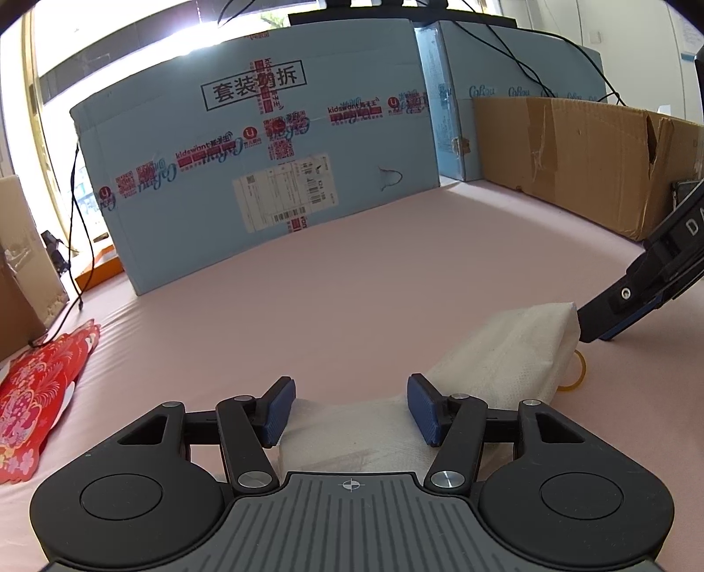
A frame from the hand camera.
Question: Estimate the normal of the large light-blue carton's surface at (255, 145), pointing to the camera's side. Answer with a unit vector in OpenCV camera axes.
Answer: [0.37, 0.38, -0.85]

